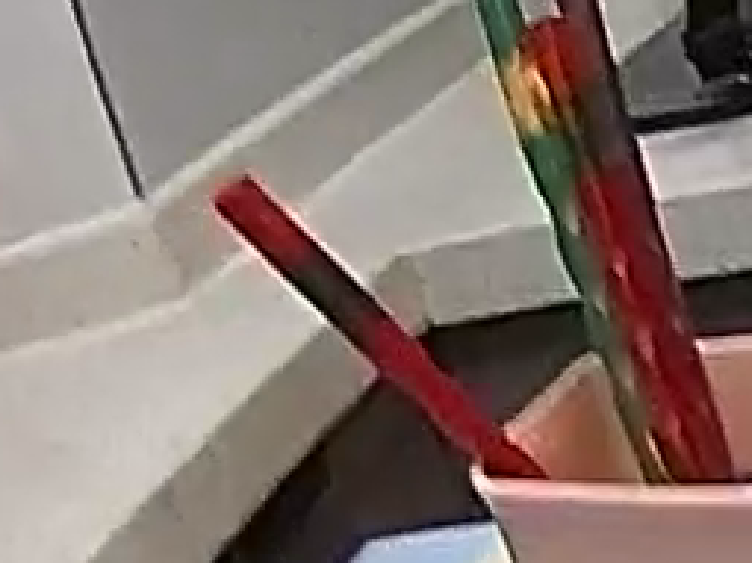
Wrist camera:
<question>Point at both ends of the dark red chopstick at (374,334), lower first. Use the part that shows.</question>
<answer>(527,487) and (224,181)</answer>
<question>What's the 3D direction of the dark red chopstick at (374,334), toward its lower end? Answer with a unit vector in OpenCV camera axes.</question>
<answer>(0.68, 0.69, 0.26)</answer>
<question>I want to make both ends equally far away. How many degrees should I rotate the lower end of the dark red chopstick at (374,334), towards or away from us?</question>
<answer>Turn it 17° towards us.</answer>
